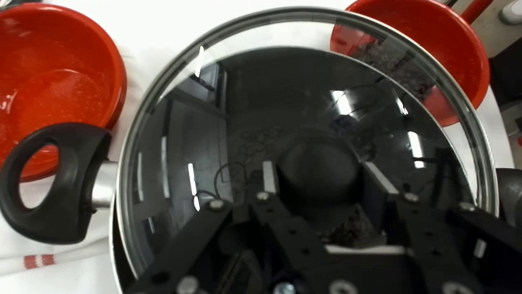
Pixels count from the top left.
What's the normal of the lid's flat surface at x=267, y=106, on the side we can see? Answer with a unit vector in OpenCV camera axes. (-0.01, -0.21, -0.98)
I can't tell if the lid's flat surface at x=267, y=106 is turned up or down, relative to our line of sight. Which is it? Up.
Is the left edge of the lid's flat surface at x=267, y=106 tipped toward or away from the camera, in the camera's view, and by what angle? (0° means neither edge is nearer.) Toward the camera by 1°.
